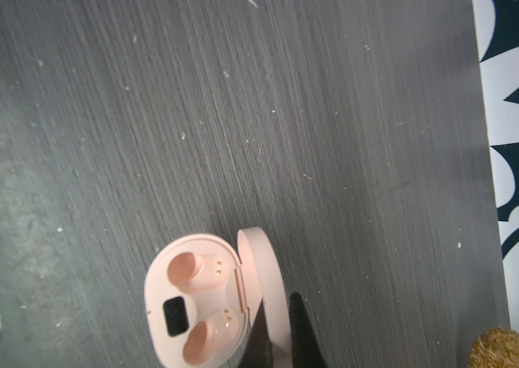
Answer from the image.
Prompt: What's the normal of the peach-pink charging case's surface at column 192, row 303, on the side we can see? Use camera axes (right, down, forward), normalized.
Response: [0.35, -0.10, -0.93]

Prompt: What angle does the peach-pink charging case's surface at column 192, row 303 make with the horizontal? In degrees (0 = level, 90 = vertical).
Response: 7 deg

